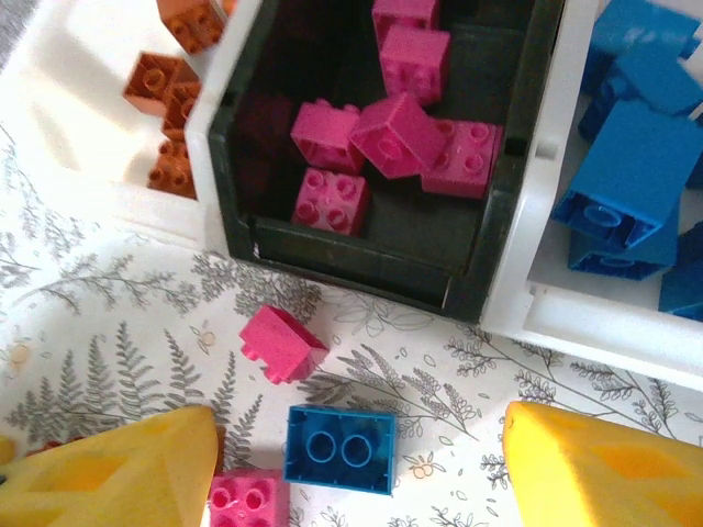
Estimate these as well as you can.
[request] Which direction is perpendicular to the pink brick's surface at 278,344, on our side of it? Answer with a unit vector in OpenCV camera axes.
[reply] x=-0.21, y=-0.25, z=-0.95
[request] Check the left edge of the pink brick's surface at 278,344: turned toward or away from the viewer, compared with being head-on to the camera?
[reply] away from the viewer
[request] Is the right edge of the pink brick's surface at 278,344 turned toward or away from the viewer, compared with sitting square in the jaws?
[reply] toward the viewer
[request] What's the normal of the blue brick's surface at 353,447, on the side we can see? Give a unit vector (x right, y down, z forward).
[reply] x=-0.21, y=-0.29, z=-0.93
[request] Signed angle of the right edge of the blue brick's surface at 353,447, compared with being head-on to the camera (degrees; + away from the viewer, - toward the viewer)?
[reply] -12
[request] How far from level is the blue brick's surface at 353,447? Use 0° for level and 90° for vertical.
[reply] 4°
